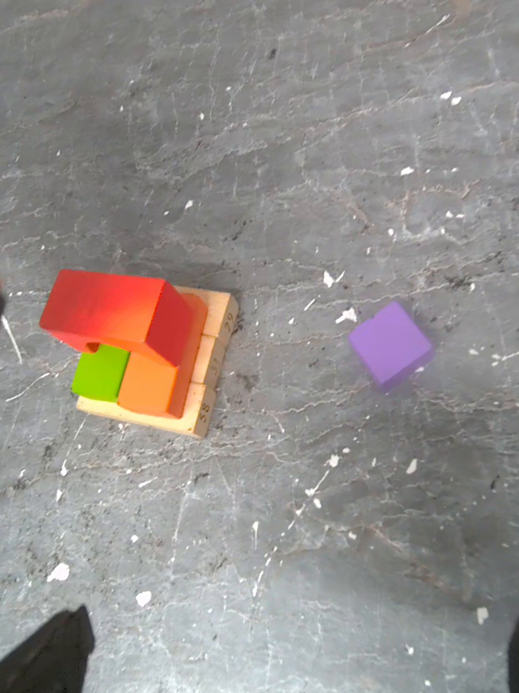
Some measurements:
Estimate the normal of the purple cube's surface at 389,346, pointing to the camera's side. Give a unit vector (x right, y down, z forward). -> x=-0.33, y=-0.39, z=-0.86
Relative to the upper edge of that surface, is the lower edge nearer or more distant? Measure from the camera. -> Nearer.
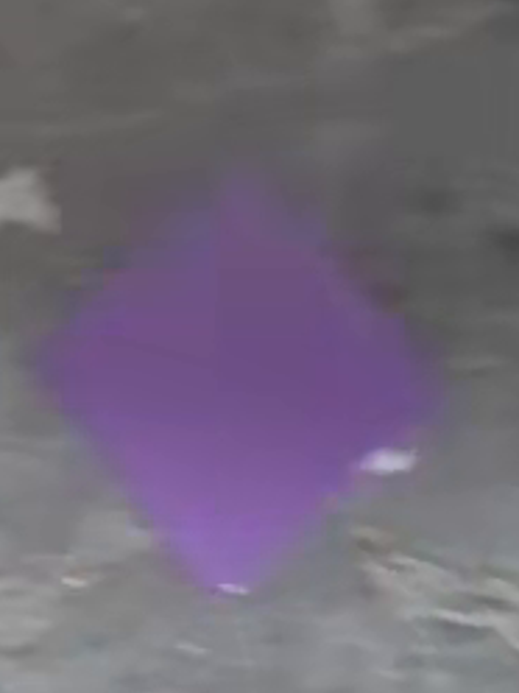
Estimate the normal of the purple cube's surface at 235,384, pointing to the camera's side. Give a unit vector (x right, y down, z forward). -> x=-0.05, y=-0.08, z=-1.00
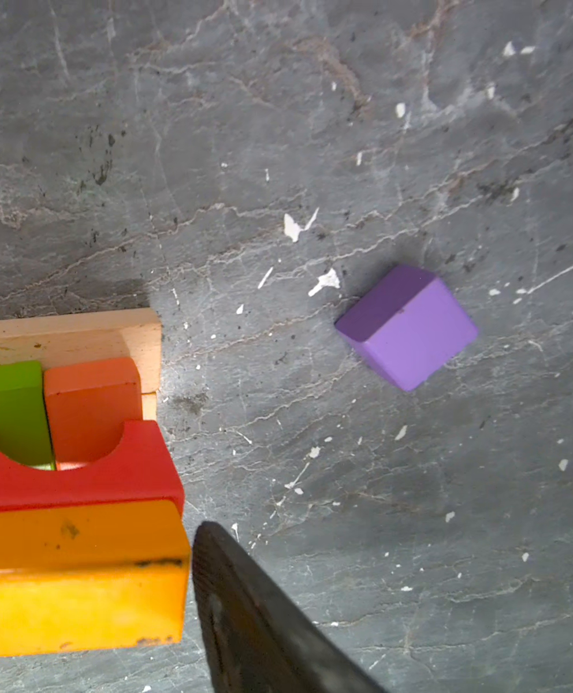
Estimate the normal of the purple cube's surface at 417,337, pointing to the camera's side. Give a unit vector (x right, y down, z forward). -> x=0.49, y=0.42, z=-0.76
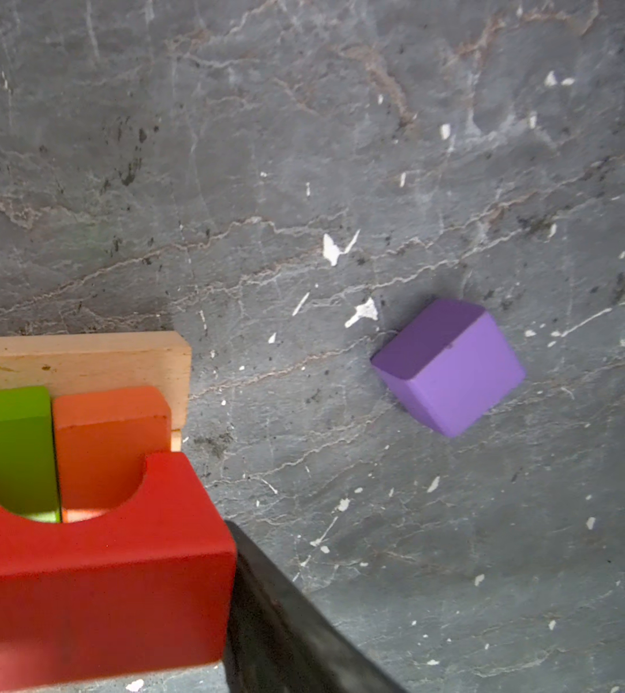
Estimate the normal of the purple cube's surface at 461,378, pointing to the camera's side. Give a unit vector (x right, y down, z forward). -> x=0.57, y=0.34, z=-0.75
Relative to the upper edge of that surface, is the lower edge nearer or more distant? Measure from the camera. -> More distant.
